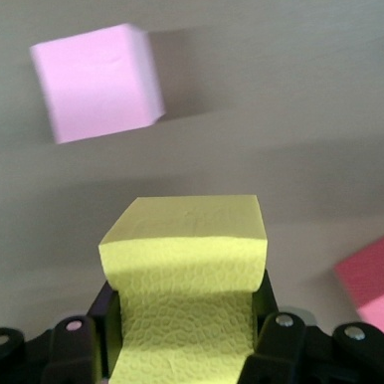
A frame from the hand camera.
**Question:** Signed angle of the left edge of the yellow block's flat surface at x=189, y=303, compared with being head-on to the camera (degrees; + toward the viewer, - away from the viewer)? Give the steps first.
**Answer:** Normal (right, down, forward): x=-0.07, y=0.20, z=-0.98
Result: -5

